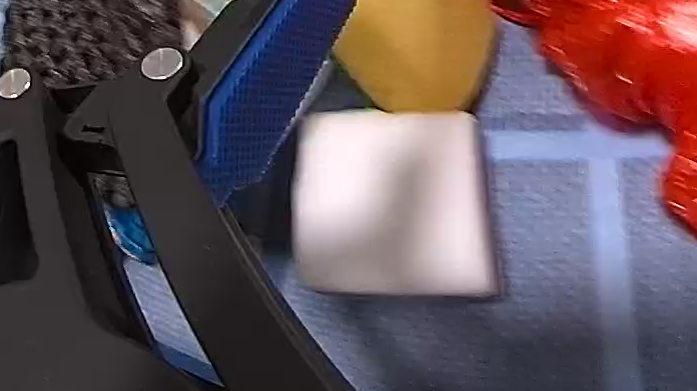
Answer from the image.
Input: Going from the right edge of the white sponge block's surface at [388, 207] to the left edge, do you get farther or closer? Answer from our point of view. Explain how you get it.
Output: Normal (right, down, forward): (-0.34, -0.21, -0.92)
Result: farther
